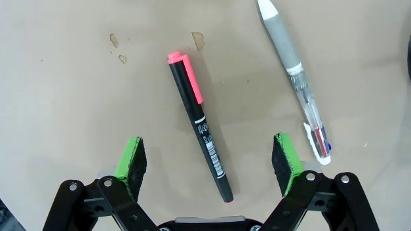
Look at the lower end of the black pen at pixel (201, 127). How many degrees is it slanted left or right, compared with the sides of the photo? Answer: right by 20°
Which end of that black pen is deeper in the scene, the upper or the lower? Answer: lower
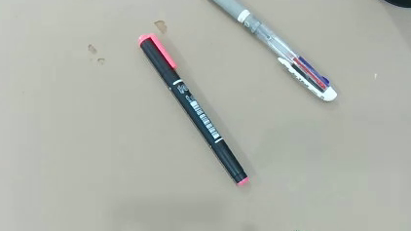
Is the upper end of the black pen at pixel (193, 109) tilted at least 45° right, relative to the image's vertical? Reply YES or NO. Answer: NO
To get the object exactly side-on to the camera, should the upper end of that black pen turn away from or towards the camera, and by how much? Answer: turn it towards the camera by 16°
